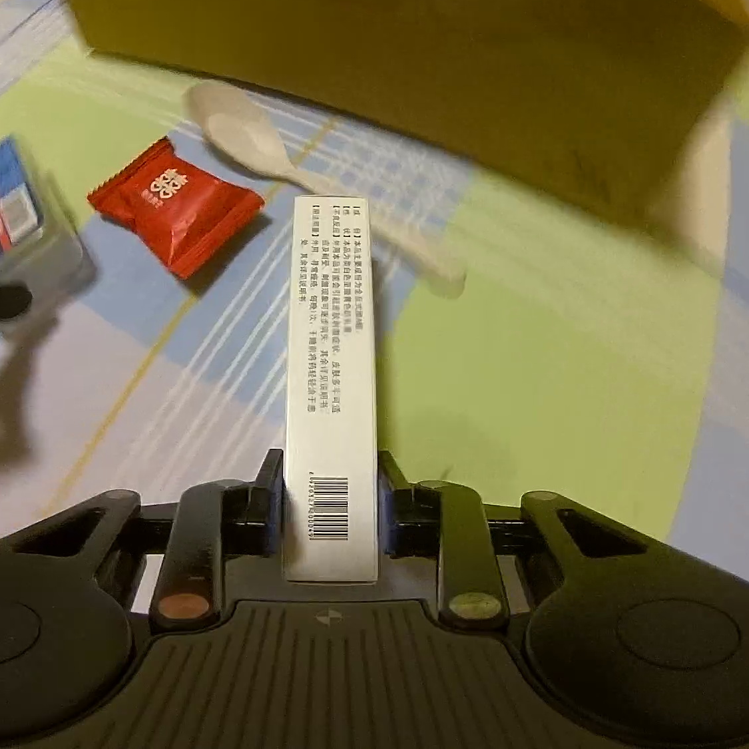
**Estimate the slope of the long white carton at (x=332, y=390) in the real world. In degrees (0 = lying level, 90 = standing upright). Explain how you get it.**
Ends: upper (x=331, y=196); lower (x=332, y=583)
Axis, lower to upper (right, down, forward): (-0.03, -0.95, 0.31)
Up: (0.10, -0.27, -0.96)
Result: 3 degrees

